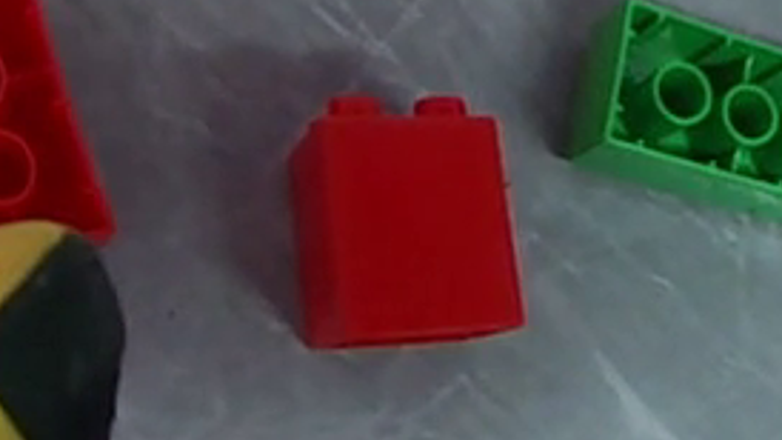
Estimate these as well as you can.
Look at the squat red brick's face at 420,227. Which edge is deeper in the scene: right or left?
right
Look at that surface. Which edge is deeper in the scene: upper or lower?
upper
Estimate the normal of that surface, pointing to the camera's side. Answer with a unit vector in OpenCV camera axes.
[0.27, -0.17, -0.95]
